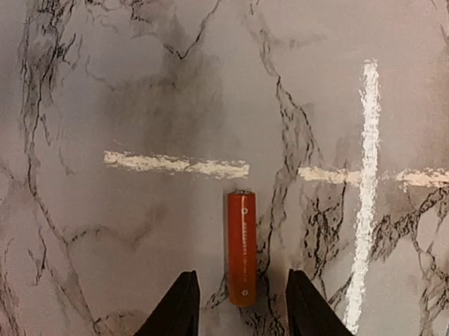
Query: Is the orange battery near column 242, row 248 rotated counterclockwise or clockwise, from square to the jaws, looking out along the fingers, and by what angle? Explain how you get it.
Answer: Ends: upper column 241, row 191; lower column 242, row 306
Axis, lower to upper (right, down, forward): [-0.01, -1.00, -0.03]
Fingers: [0.05, -0.52, 0.85]
Result: CW by 1 deg
